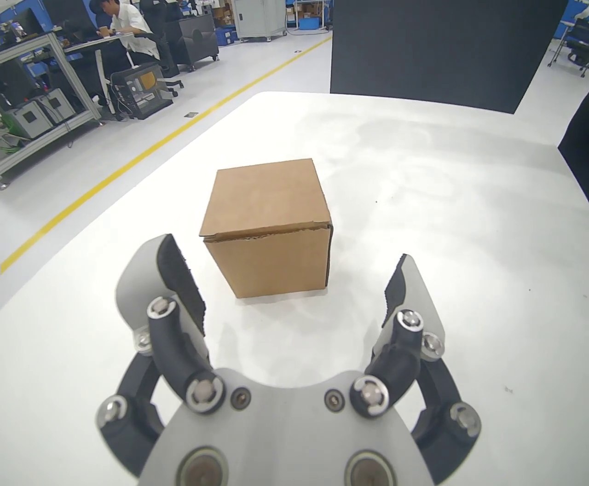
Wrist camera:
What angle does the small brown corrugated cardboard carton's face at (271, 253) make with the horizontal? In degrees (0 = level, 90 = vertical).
86°.

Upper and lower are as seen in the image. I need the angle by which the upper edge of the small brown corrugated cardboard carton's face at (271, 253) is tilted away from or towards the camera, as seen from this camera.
49° towards.

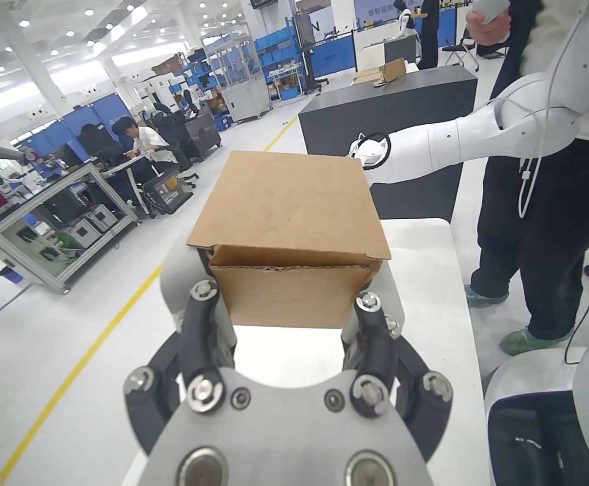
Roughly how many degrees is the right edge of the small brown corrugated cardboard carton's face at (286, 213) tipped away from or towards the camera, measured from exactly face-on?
3° away.

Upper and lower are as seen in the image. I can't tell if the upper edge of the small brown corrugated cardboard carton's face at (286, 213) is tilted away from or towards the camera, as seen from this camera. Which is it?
Away.

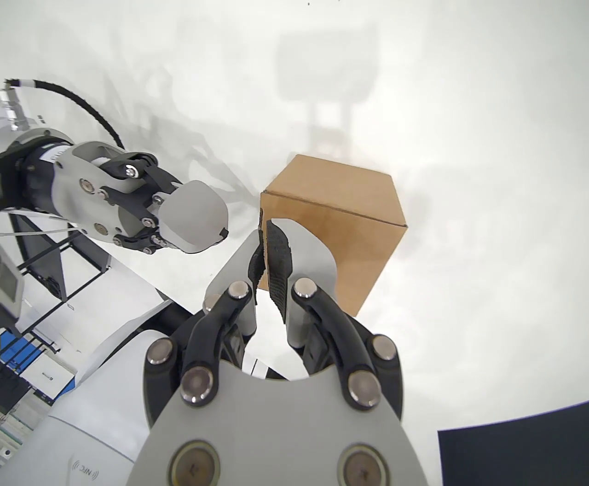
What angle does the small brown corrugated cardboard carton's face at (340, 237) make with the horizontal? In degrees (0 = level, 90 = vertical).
9°.

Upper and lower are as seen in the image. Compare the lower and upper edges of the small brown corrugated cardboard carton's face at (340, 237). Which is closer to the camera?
Upper.

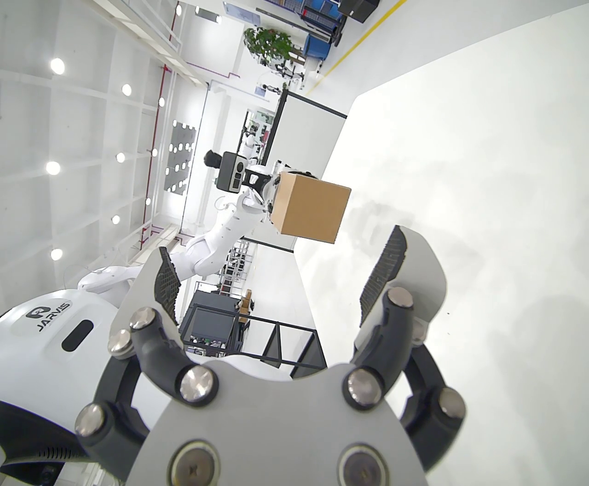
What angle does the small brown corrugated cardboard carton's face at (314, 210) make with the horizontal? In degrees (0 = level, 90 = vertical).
83°.

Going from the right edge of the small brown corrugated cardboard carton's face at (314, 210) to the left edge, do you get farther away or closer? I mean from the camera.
Closer.

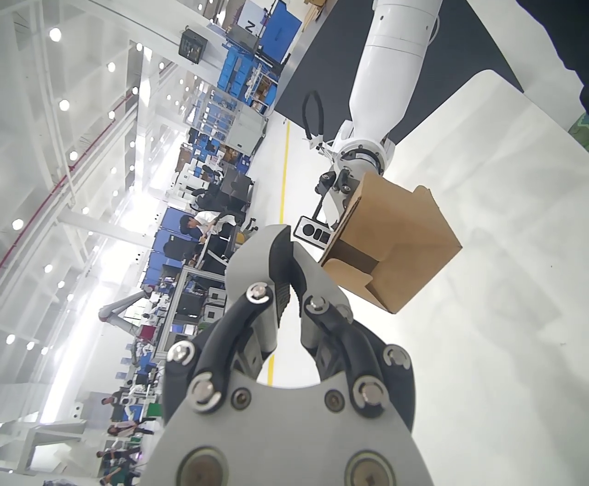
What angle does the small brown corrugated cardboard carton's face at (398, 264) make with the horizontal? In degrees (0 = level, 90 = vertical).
61°.

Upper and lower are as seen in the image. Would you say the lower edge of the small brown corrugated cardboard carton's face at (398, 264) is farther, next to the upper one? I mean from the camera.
Yep.

